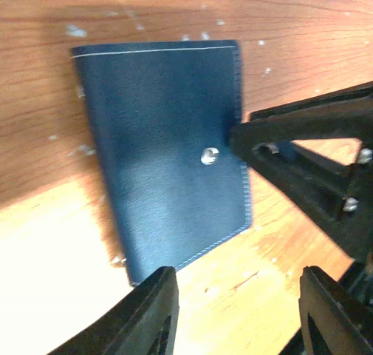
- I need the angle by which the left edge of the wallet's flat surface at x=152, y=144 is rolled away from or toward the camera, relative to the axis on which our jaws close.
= Toward the camera by 42 deg.
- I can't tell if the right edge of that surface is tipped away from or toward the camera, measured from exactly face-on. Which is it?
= Away from the camera.
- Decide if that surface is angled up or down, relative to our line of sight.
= Down.
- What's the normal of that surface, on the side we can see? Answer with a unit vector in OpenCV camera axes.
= [0.54, 0.25, -0.81]
